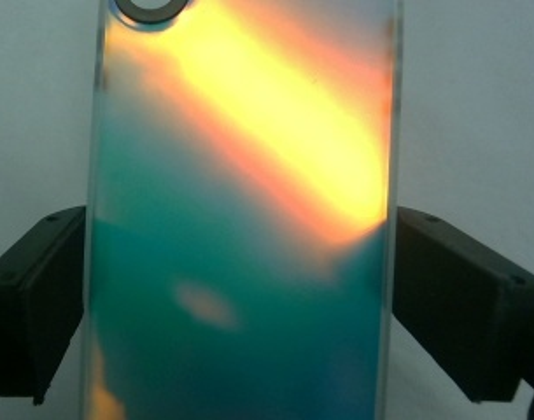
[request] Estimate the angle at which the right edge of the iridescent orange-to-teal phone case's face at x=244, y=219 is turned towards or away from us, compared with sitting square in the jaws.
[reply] towards us by 3 degrees
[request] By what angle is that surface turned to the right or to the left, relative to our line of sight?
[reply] to the right by 4 degrees
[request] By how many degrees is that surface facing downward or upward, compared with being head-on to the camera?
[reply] downward by 3 degrees
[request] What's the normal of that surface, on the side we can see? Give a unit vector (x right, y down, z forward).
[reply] [0.13, 0.03, -0.99]
